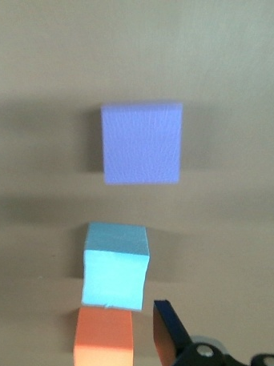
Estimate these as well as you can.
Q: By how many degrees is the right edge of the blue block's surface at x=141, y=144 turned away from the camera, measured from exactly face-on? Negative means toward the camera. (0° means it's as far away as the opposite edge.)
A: 4
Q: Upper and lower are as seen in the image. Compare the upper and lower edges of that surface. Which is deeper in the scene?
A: lower
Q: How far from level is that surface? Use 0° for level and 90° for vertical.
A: 0°
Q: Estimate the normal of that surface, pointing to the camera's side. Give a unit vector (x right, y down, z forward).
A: x=0.05, y=0.33, z=-0.94
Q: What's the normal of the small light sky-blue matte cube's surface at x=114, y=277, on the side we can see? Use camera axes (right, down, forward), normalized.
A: x=0.05, y=0.24, z=-0.97
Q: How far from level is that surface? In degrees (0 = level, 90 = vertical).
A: 5°
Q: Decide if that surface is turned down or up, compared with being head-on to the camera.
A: down
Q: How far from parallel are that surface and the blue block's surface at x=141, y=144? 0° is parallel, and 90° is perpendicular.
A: 5°
